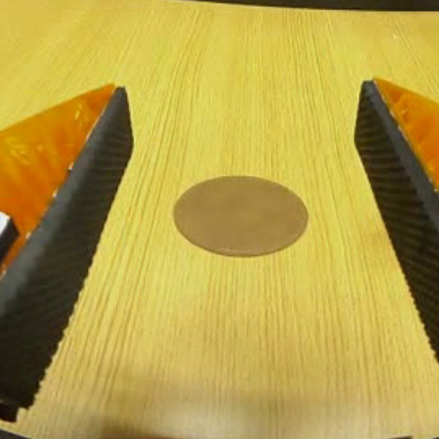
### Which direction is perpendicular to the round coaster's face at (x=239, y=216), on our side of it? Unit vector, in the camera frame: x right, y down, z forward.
[0.05, -0.59, -0.81]

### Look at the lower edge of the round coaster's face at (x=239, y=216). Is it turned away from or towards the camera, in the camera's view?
towards the camera

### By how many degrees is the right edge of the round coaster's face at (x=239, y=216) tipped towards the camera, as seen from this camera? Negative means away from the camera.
-5

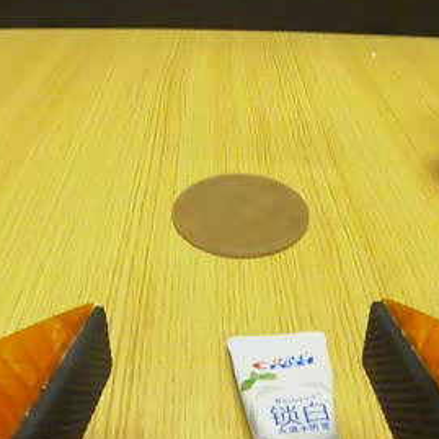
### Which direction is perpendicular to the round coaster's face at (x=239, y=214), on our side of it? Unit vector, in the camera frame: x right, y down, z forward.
[0.02, -0.73, -0.68]

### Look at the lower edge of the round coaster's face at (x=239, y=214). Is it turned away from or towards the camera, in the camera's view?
towards the camera

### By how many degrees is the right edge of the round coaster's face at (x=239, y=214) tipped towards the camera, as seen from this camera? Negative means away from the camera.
-4

